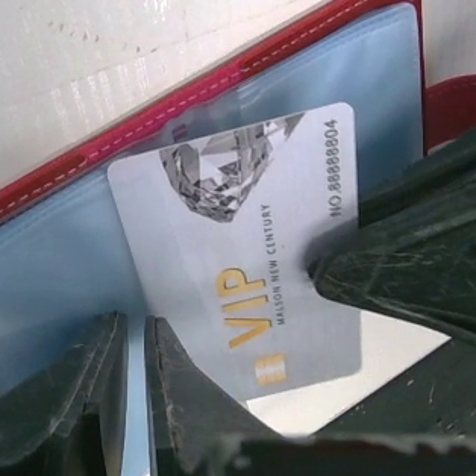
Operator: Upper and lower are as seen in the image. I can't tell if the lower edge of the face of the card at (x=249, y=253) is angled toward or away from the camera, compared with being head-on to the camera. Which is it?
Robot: Away
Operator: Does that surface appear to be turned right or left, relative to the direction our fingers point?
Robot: Right
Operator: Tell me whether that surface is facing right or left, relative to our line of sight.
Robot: Right
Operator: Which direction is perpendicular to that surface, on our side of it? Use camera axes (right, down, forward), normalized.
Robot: (0.27, 0.53, -0.81)
